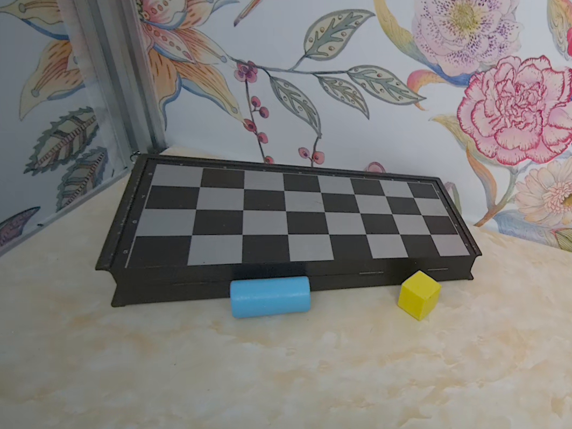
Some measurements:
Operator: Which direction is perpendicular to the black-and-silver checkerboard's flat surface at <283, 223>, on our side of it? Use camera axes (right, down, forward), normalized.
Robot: (0.00, -0.82, -0.58)
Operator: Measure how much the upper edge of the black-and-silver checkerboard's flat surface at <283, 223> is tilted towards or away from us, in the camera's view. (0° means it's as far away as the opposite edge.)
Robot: 54° away.
